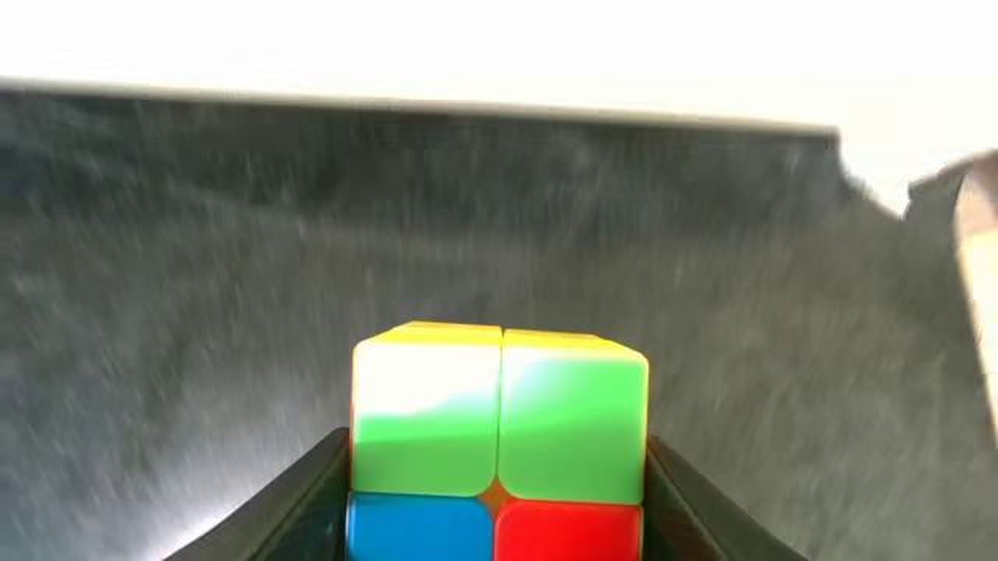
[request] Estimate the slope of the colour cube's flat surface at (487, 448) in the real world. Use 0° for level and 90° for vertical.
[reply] 9°
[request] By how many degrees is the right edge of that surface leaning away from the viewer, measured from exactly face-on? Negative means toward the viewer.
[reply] -2
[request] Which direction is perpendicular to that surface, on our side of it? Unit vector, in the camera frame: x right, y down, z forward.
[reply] [-0.02, -0.07, -1.00]
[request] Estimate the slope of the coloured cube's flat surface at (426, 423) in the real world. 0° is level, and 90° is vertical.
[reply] 10°
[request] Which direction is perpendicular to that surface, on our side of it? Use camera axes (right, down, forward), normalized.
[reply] [-0.03, -0.07, -1.00]
